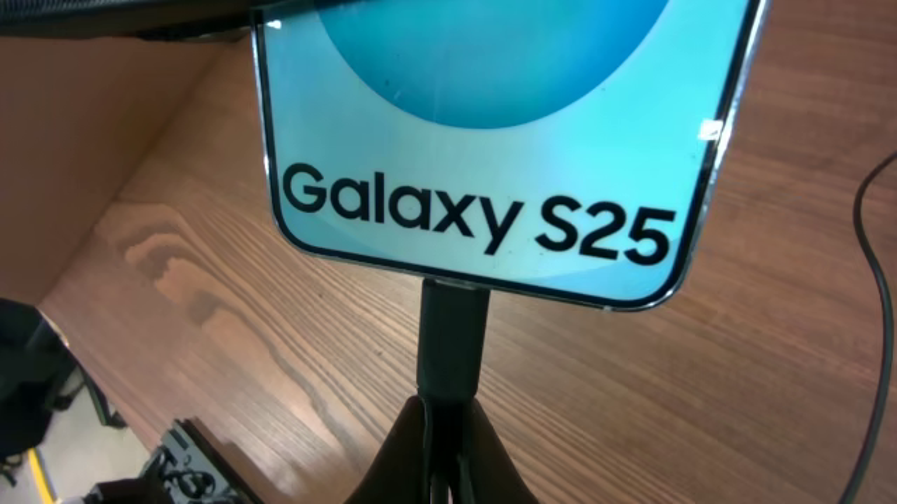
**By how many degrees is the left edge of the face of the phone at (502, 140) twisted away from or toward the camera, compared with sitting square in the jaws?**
13 deg away

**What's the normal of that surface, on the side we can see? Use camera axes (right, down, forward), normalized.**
[-0.23, 0.33, -0.92]

